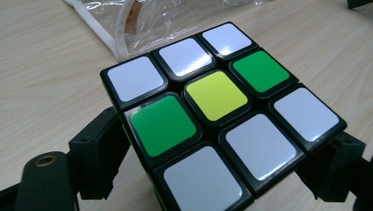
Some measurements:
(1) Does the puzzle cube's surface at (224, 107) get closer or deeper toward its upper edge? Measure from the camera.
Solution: deeper
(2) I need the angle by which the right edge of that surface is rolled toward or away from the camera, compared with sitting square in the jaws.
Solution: 0°
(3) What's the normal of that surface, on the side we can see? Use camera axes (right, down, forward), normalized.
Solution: x=0.01, y=-0.50, z=-0.87
